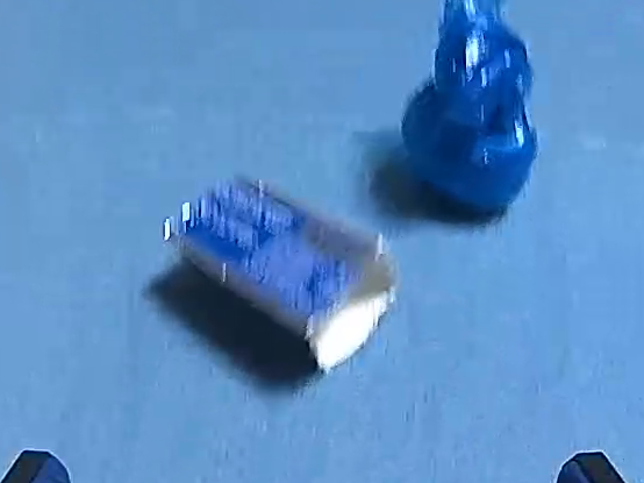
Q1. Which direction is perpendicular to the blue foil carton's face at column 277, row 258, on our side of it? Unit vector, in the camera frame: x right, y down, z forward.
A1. (-0.05, -0.73, -0.68)

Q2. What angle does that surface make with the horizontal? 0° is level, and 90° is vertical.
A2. 2 degrees

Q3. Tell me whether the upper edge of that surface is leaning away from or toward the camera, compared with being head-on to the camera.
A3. Away

